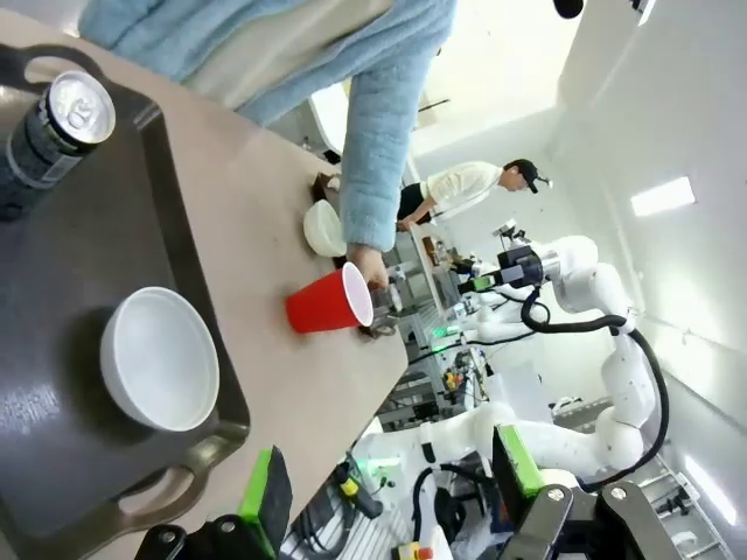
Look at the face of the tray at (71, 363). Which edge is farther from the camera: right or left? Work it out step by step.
Normal (right, down, forward): x=0.92, y=-0.32, z=-0.25
Result: Right

